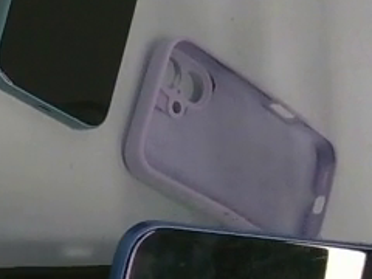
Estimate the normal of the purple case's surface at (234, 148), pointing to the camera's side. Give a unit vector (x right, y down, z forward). x=0.76, y=-0.13, z=-0.63
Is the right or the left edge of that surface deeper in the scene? right
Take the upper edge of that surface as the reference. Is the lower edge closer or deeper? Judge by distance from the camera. closer
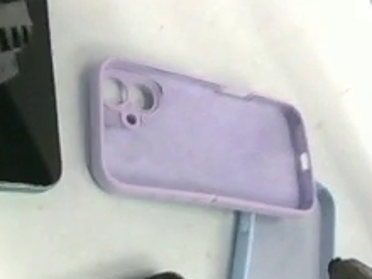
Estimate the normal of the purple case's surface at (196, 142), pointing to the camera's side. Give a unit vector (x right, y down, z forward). x=0.58, y=-0.38, z=-0.72
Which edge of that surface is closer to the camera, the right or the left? left
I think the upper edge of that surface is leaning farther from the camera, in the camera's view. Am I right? yes
